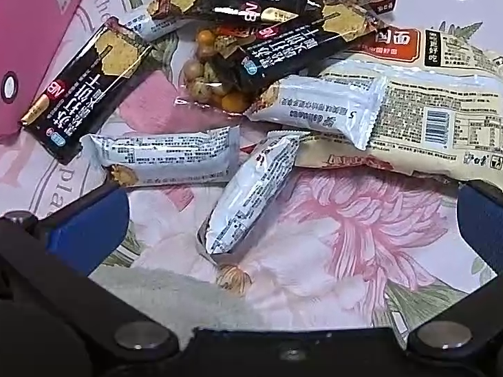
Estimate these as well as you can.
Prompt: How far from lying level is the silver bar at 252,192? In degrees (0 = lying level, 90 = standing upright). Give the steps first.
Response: Ends: upper 298,127; lower 205,256
Axis, lower to upper (right, down, forward): [0.57, -0.80, 0.20]
Up: [-0.05, -0.45, -0.89]
Result: 9 deg

